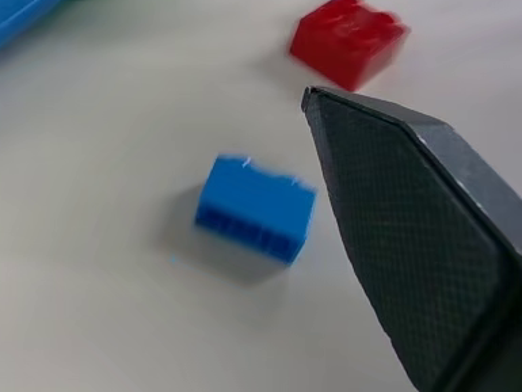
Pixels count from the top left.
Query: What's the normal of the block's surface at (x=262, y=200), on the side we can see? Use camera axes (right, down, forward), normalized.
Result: x=0.20, y=-0.54, z=-0.82
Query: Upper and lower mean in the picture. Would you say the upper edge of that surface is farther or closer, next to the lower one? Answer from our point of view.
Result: Farther
